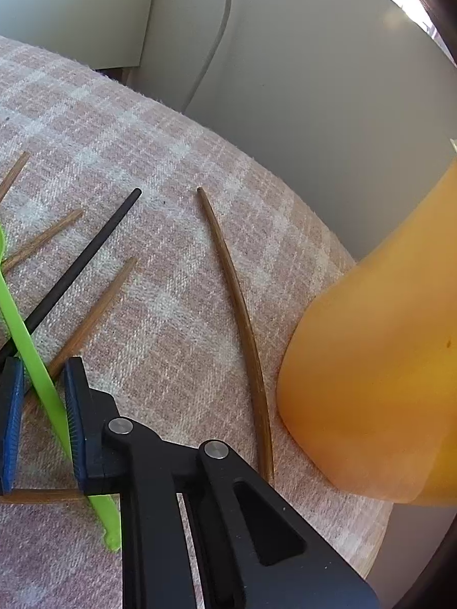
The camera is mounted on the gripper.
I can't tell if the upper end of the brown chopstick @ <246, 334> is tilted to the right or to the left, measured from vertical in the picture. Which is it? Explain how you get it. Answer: Ends: upper <197, 188>; lower <265, 486>
Result: left
